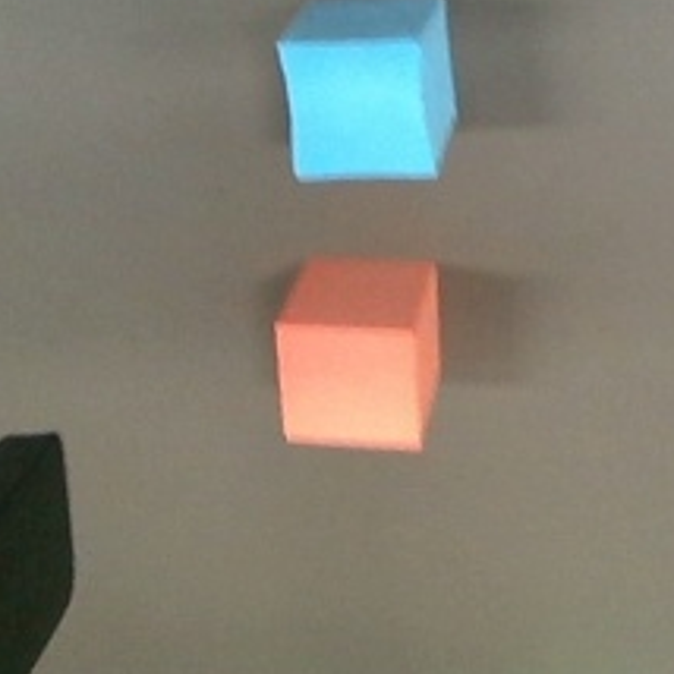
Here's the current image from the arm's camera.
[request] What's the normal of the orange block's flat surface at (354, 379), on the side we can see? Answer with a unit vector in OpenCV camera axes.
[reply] [-0.23, 0.52, -0.82]
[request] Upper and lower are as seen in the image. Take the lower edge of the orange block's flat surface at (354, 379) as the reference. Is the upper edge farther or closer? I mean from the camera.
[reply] Closer.
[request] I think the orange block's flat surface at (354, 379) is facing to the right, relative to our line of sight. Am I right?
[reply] Nope.
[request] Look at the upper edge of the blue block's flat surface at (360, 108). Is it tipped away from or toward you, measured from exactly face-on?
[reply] Toward.
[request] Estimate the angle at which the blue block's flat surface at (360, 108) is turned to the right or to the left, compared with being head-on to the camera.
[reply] Left by 16°.
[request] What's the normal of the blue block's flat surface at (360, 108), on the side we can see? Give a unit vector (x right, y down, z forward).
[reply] [-0.26, 0.56, -0.79]
